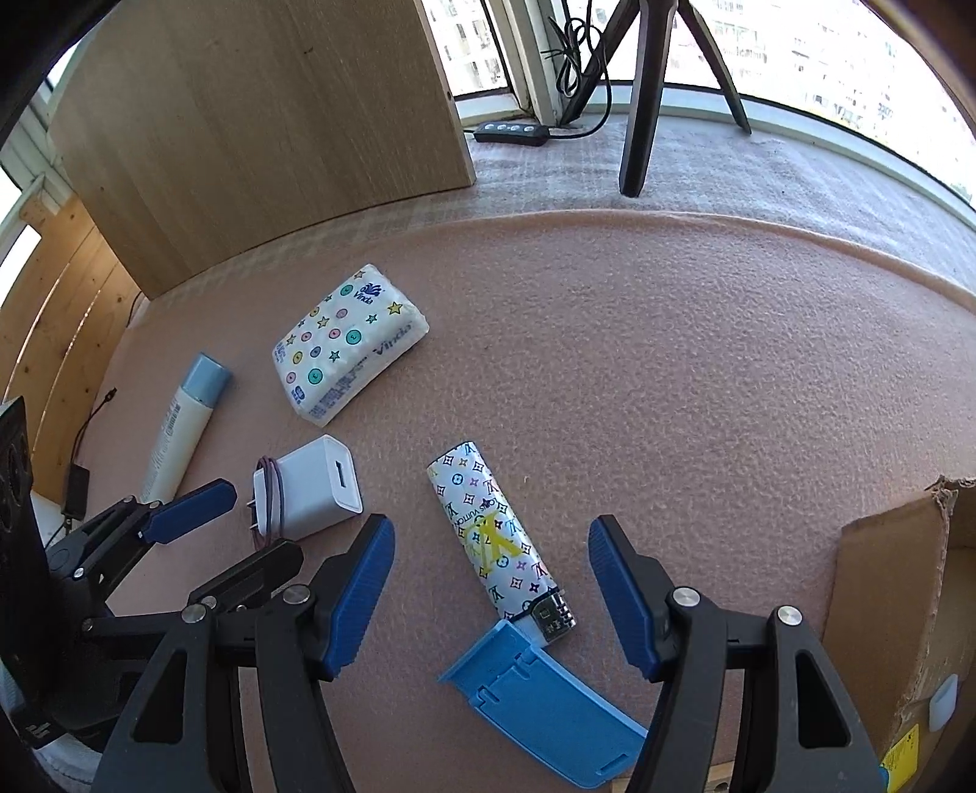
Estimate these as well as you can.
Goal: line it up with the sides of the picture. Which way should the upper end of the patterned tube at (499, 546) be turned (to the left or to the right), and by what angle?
Turn it to the right by 30 degrees.
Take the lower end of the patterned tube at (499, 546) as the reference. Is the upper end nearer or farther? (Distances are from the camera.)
Farther.
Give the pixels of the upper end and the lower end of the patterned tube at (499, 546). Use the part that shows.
(446, 451) and (554, 639)
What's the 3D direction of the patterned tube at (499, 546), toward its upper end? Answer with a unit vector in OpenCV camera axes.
(-0.48, -0.73, 0.50)
